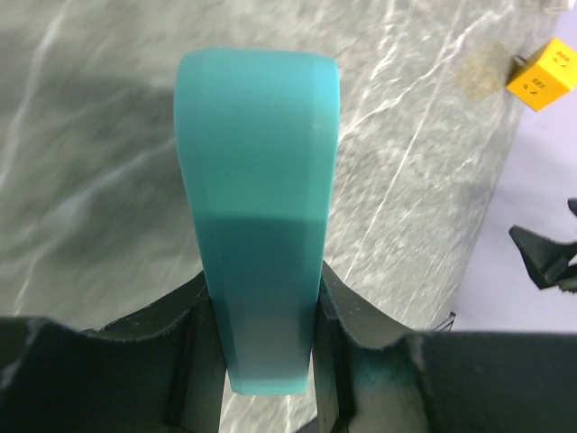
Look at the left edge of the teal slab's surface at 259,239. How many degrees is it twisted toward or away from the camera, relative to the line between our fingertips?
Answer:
Toward the camera by 4°
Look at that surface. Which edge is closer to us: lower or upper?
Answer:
The upper edge
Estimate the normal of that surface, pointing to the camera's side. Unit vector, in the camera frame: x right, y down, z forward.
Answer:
[0.05, 0.63, -0.77]
